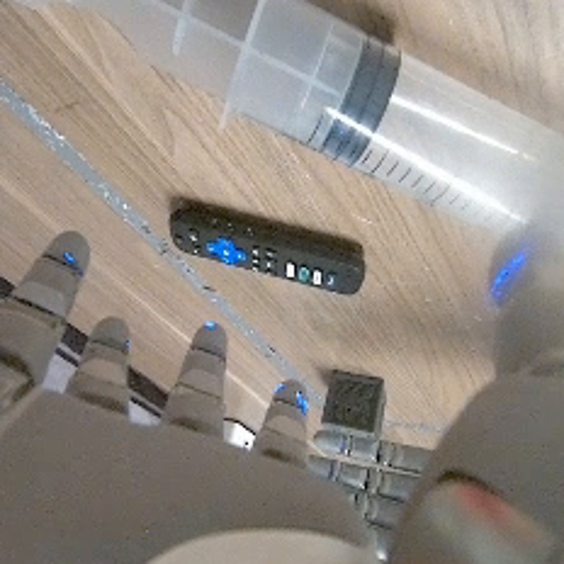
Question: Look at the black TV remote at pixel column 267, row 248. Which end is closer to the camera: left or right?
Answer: the right end

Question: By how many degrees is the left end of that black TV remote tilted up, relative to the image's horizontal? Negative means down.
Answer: 15

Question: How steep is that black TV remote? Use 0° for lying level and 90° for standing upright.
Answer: 1°

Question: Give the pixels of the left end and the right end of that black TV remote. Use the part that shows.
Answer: column 169, row 221 and column 364, row 274

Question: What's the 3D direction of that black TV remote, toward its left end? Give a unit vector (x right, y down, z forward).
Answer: [-0.96, -0.25, 0.10]

